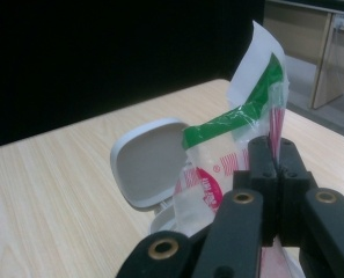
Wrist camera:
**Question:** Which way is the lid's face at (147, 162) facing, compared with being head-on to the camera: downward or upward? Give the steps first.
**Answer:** Normal (right, down, forward): (0.51, 0.46, -0.73)
Result: Down.

